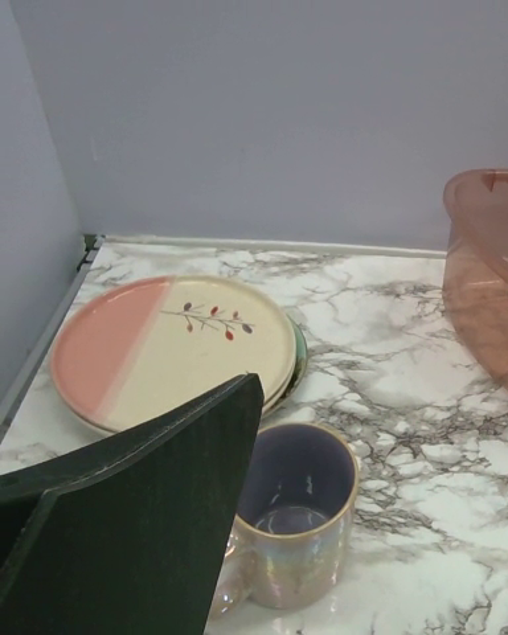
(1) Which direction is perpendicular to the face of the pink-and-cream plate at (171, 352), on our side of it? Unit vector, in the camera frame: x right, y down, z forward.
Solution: [-0.04, -0.72, -0.70]
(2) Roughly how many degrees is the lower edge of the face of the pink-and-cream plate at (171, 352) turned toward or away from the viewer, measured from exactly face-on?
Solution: 43 deg toward the viewer
